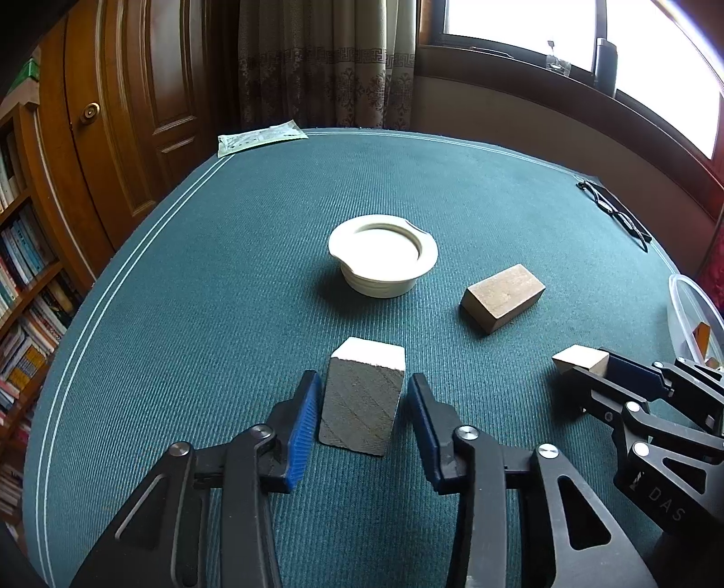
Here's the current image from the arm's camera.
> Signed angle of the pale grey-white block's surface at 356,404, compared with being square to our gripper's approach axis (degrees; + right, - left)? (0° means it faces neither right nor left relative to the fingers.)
-7
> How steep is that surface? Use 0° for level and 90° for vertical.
40°
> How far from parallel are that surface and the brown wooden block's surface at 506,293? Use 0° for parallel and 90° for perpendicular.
40°
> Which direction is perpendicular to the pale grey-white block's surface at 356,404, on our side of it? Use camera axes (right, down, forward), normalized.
x=-0.11, y=-0.05, z=-0.99
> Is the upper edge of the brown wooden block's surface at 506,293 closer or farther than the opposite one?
farther
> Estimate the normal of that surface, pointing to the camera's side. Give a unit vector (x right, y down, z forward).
x=0.03, y=-0.67, z=-0.74
